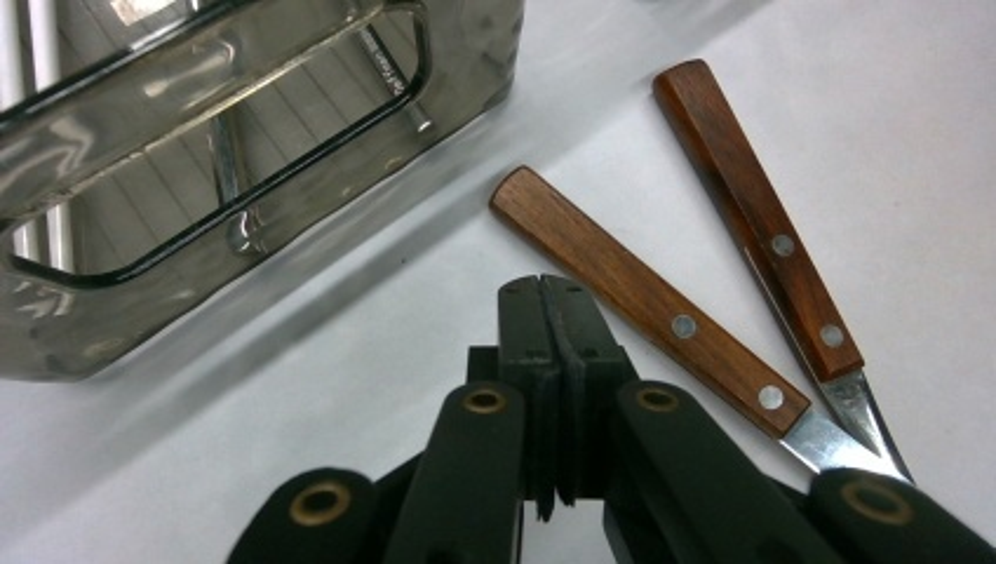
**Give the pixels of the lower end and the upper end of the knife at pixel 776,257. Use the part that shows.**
895,481 and 674,65

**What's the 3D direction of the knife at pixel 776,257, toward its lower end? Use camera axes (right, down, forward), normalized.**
(0.38, 0.91, -0.18)

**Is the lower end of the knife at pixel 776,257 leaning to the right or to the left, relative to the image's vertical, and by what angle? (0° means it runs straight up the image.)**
28 degrees right.

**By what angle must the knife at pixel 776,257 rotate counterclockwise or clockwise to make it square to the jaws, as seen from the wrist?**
Turn it 25 degrees CW.

